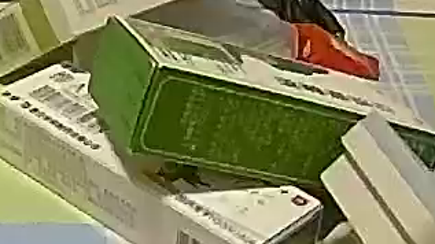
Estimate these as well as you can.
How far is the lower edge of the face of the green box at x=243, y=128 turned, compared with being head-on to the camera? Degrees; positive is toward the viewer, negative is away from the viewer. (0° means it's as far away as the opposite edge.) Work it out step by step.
Normal (right, down, forward): x=0.33, y=0.38, z=-0.86
Result: -24

